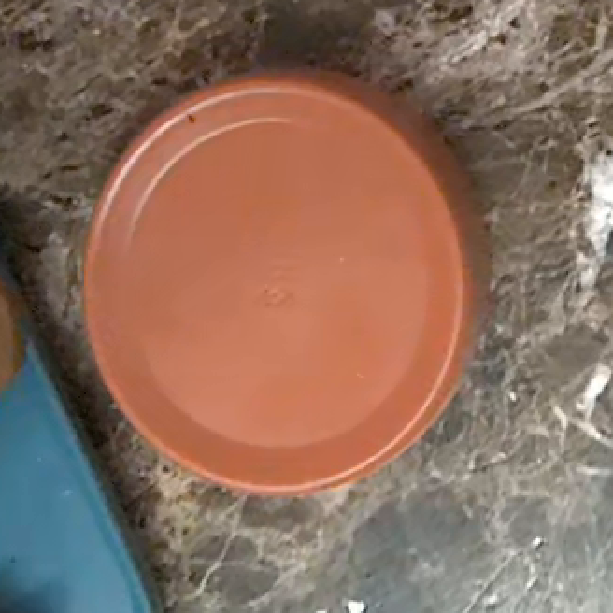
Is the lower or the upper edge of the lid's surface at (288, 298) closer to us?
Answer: Upper.
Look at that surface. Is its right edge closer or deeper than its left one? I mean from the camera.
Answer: Closer.
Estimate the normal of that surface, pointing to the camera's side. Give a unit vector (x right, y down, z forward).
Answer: [-0.24, 0.16, -0.96]
